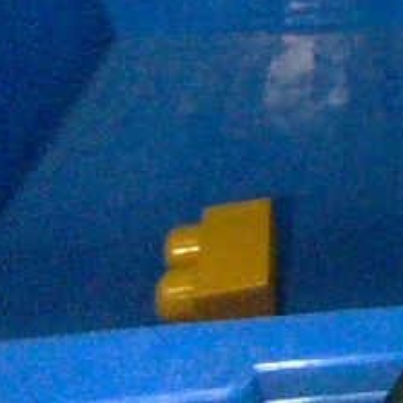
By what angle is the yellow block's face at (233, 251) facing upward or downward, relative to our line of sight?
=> upward by 42°
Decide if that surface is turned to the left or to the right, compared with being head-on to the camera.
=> to the left
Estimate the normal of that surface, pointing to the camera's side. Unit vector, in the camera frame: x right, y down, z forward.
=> x=-0.24, y=-0.70, z=-0.68
